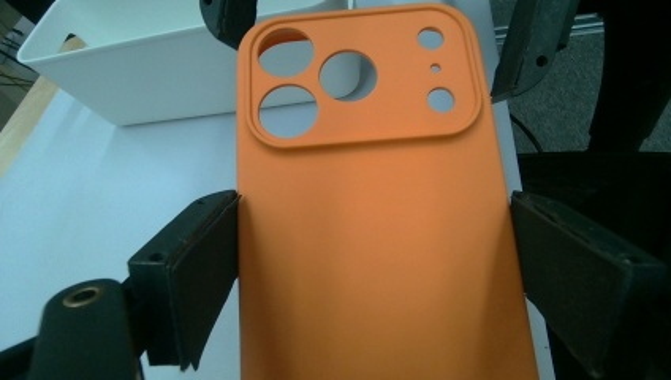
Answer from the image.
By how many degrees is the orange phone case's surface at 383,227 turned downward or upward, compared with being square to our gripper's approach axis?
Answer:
upward by 30 degrees
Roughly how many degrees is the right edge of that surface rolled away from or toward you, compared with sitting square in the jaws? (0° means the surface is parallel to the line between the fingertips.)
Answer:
toward me by 2 degrees
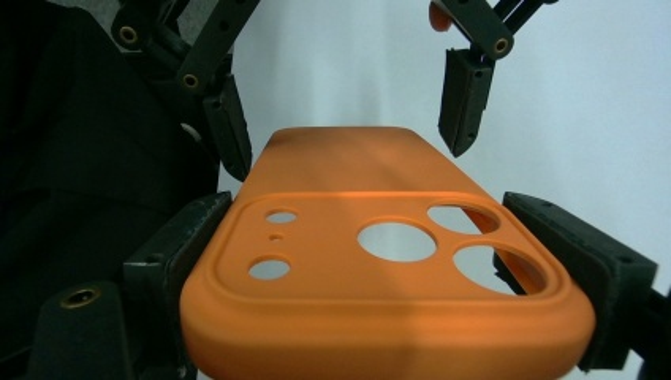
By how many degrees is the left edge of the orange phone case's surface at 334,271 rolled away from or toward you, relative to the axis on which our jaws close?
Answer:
toward me by 1 degree
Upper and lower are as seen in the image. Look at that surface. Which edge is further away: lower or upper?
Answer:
the upper edge
